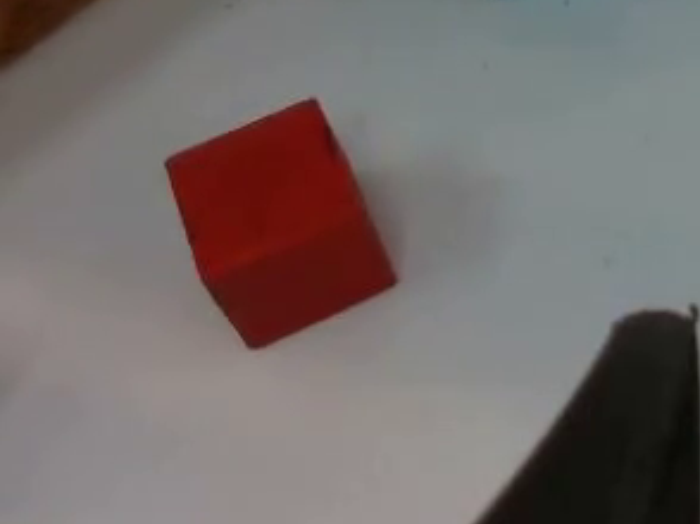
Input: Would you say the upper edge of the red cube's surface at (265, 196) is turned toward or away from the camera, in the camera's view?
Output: away
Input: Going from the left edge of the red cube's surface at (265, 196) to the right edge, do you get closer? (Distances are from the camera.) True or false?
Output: true
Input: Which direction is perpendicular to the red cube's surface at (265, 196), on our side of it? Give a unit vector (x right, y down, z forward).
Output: x=-0.27, y=-0.48, z=-0.84
